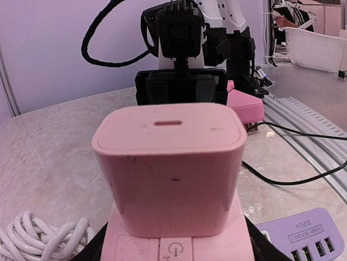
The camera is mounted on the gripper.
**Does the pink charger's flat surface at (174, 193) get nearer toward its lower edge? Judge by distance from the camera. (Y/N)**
N

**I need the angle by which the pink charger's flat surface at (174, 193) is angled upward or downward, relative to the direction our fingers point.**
3° downward

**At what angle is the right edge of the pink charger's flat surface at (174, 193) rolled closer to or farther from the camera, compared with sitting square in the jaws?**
1° closer to the camera

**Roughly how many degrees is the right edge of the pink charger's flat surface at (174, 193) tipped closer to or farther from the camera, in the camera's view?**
0°

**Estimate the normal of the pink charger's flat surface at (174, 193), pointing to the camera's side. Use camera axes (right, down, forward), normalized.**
[-0.01, 0.48, -0.88]

